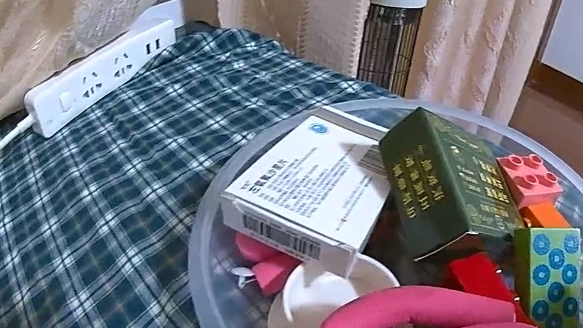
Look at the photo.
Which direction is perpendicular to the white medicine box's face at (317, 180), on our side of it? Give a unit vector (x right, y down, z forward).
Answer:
[0.09, -0.82, -0.56]
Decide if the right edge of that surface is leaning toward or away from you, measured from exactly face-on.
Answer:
away
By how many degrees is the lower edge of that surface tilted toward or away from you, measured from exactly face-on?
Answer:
54 deg toward
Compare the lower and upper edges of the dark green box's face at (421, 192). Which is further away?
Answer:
upper
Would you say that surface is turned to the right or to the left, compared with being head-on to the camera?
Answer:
left
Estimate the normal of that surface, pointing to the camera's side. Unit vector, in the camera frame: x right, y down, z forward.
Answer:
[-0.76, -0.29, -0.58]
